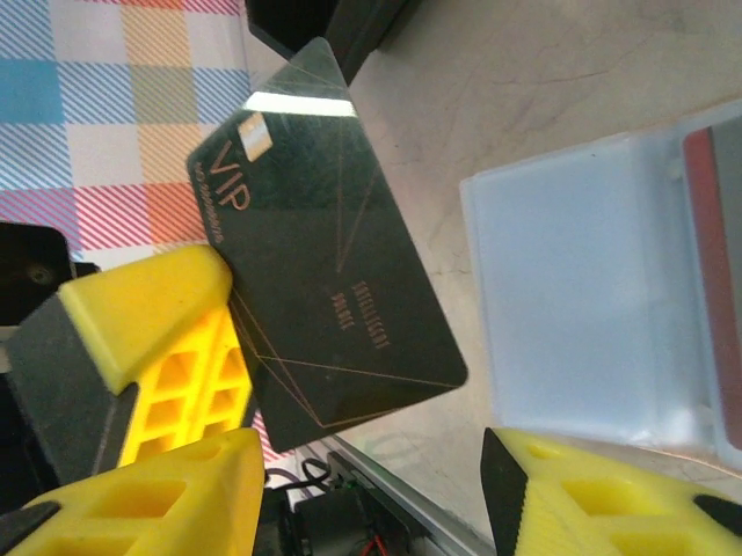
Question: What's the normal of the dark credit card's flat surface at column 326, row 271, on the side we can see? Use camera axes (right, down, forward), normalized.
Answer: [-0.49, -0.02, -0.87]

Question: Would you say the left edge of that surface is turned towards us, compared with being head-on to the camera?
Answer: No

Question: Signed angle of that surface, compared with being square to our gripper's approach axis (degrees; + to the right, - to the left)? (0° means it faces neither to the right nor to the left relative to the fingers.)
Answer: -33

